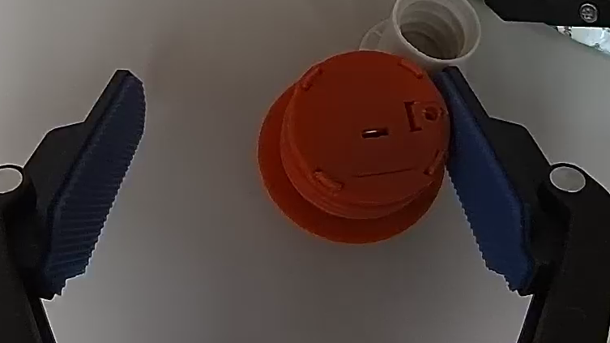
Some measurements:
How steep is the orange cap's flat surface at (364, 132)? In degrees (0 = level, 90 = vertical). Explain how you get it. Normal (right, down, forward): x=0.06, y=-0.26, z=-0.97
Up: x=0.10, y=-0.26, z=-0.96
Result: 3°
